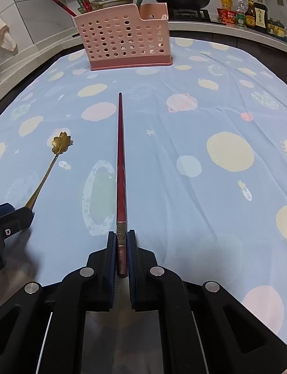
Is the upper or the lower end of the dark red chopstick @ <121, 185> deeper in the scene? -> Upper.
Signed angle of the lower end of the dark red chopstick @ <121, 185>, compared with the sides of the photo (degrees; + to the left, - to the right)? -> -1
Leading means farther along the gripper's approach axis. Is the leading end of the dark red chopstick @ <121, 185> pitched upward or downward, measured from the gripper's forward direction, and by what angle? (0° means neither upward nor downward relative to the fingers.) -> 42 degrees up.
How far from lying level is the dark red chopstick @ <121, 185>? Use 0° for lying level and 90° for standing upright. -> 2 degrees.
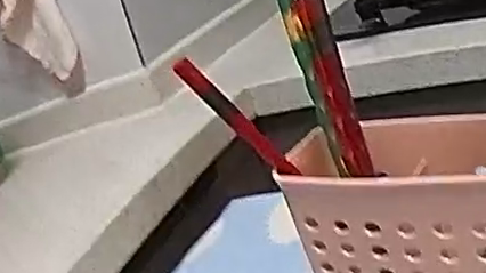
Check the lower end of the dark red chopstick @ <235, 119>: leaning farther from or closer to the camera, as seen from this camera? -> Farther.
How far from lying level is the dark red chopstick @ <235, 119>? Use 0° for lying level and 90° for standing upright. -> 67 degrees.
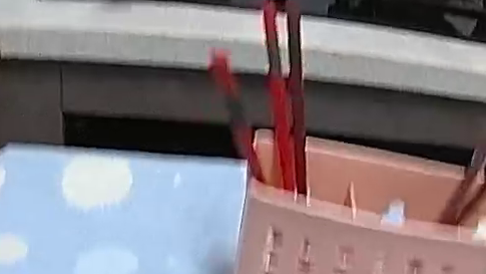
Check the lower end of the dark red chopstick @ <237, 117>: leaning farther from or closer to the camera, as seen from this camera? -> Farther.
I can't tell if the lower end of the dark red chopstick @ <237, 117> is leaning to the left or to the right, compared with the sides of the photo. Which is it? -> Right.
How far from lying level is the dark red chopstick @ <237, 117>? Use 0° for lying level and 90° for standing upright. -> 66 degrees.
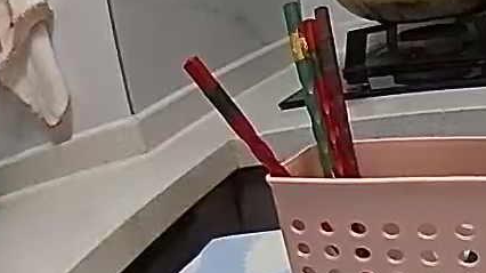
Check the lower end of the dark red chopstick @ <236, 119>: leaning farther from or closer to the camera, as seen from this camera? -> Farther.
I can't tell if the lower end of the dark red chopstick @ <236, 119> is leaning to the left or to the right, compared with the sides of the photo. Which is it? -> Right.
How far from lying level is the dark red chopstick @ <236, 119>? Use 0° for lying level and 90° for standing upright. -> 66 degrees.
